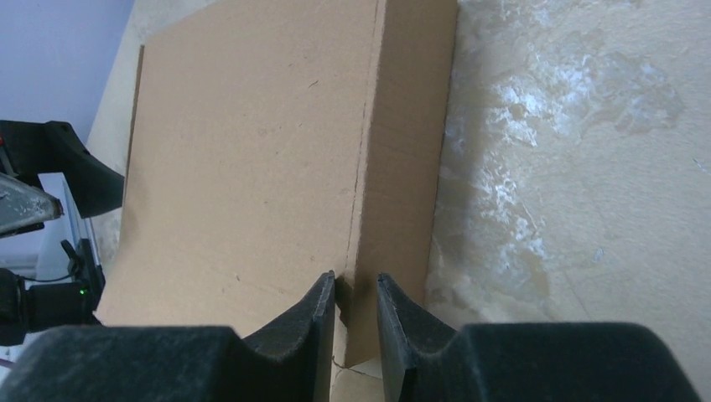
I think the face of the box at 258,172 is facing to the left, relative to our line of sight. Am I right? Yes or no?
yes
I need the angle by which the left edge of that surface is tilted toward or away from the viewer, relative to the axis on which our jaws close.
39° away
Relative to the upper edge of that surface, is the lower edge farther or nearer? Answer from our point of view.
nearer
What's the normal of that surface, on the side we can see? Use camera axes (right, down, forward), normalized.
[-0.64, -0.10, -0.77]
